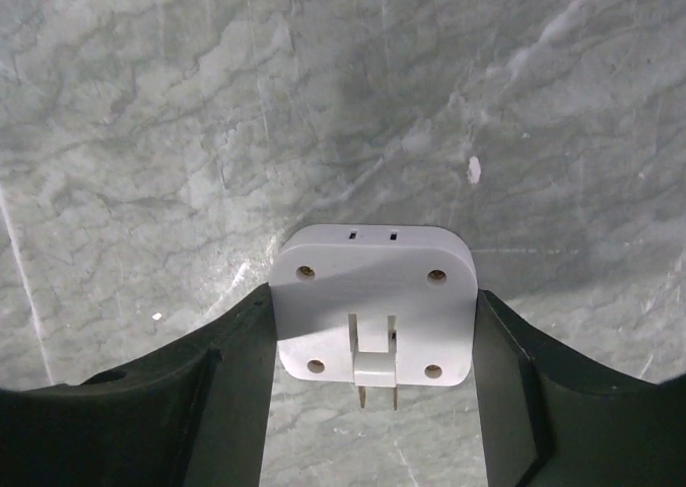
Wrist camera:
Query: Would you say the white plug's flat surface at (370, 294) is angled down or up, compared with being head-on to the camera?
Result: Down
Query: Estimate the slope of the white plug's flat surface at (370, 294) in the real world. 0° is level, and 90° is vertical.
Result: 1 deg
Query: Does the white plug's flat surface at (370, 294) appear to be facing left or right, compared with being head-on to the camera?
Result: Left
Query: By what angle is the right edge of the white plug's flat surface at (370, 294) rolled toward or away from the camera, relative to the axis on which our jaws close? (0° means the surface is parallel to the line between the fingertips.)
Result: Toward the camera by 4 deg
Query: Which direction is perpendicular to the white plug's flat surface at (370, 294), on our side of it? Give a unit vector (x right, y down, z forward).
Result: x=-0.18, y=0.47, z=-0.87
